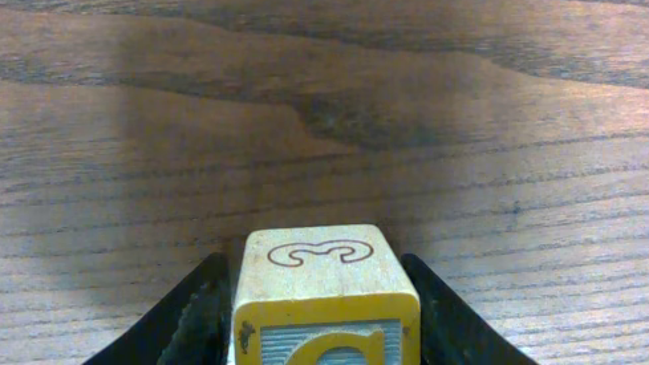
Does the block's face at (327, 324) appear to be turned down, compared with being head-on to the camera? Yep
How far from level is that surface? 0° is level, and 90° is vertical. 5 degrees
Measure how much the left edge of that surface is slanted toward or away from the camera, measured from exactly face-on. 8 degrees toward
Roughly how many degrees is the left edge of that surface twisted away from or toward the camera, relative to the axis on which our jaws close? 4 degrees toward
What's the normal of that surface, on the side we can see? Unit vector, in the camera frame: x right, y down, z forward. (0.11, 0.18, -0.98)
